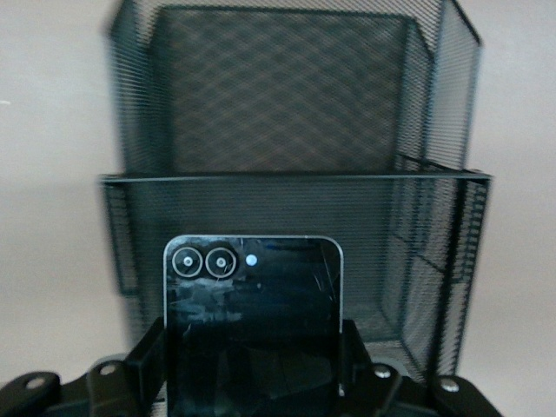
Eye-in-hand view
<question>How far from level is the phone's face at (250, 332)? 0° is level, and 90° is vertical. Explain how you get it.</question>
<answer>Normal (right, down, forward): (0.00, 0.01, -1.00)
Up: (0.08, 0.27, -0.96)
Result: 16°</answer>
